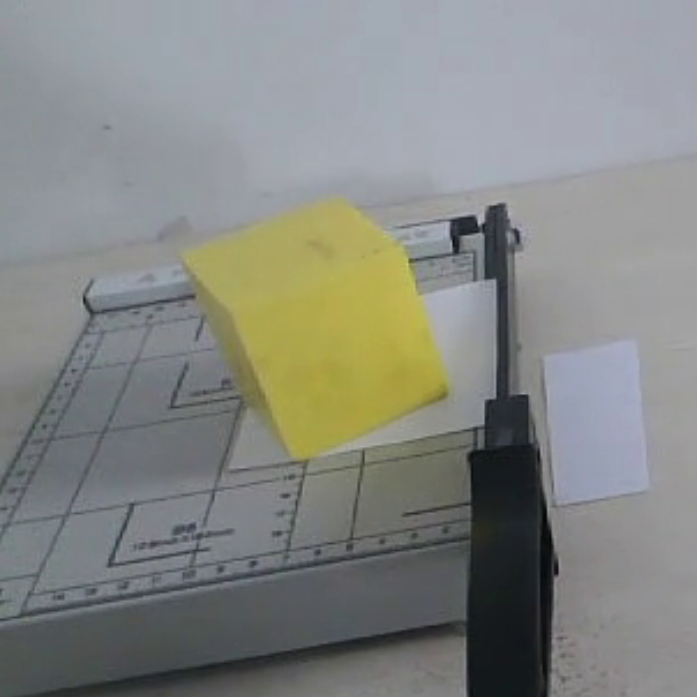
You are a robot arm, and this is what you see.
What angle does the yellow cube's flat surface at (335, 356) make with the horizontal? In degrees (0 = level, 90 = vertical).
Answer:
90°
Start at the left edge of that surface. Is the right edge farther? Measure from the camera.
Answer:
yes
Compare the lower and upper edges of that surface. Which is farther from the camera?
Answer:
the lower edge
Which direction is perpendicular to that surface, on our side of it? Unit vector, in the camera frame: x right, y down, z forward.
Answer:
[0.35, 0.37, -0.86]
